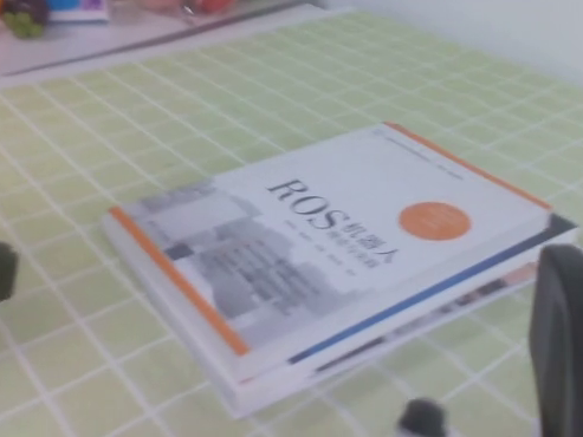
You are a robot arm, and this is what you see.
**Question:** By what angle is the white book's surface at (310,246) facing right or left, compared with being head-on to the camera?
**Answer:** 0 degrees.

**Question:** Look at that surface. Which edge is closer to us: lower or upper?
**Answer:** The lower edge.

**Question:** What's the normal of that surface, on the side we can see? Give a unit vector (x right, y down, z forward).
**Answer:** (-0.01, -0.84, -0.54)

